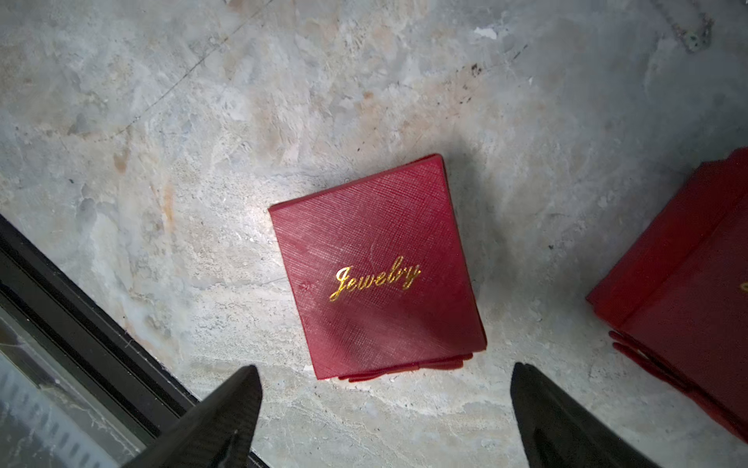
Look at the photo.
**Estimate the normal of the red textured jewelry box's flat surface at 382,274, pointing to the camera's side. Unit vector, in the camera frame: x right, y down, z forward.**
[-0.17, 0.15, -0.97]

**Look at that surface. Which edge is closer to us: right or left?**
right

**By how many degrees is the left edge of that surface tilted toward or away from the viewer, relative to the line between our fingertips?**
away by 8 degrees

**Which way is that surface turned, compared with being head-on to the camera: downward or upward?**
down

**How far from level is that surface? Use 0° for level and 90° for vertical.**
1 degree

